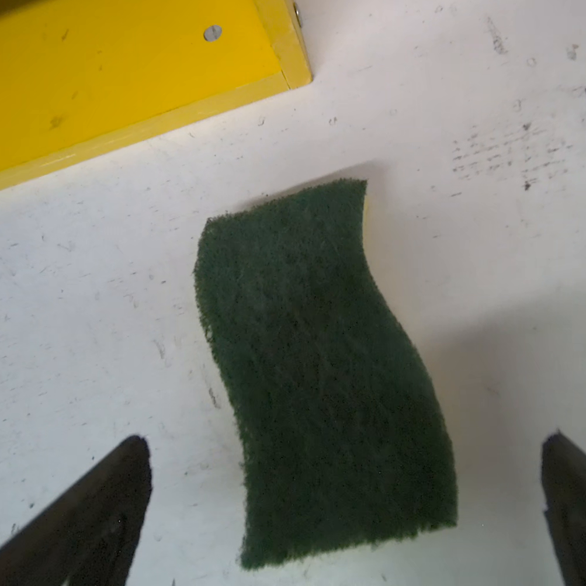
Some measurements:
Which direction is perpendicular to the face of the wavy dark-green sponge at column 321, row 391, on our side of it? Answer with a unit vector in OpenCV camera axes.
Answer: (-0.32, -0.16, -0.94)
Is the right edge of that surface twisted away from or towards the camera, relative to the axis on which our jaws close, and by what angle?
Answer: 11 degrees towards the camera.
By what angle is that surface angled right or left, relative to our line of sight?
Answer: 14 degrees left.
